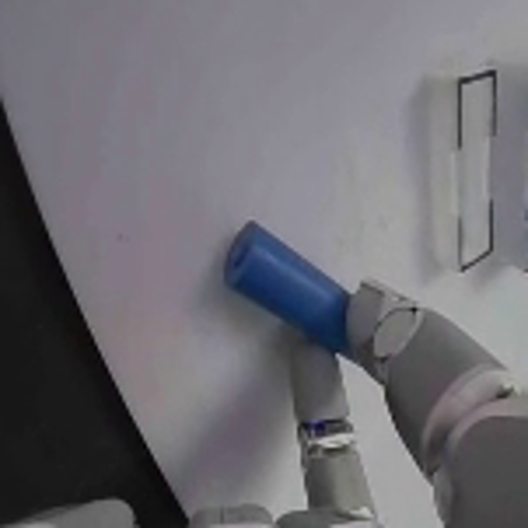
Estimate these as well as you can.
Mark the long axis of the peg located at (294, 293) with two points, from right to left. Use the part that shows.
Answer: (358, 340) and (229, 246)
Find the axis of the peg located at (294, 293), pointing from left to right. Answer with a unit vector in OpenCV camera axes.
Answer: (0.80, 0.47, 0.37)
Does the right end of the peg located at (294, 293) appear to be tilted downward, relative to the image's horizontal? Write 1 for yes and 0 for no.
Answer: 1
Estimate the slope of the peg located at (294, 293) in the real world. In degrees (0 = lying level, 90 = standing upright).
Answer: 10 degrees
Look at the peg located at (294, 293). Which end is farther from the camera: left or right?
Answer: right
